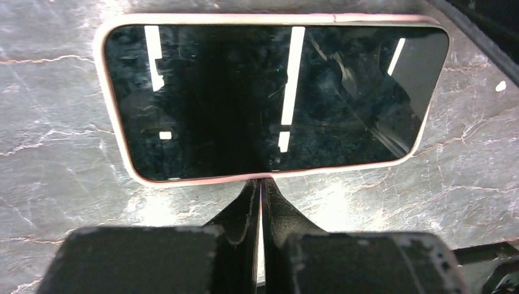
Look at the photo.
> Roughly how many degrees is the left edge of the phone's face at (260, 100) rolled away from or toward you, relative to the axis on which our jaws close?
Toward by 11°
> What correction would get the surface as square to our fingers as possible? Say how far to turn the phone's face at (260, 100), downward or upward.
Turn it down by 21°
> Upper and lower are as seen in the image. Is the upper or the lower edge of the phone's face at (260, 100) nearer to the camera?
Upper
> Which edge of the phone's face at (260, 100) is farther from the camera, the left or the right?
Right
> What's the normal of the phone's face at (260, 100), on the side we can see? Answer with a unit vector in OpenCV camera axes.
x=0.18, y=0.49, z=-0.86
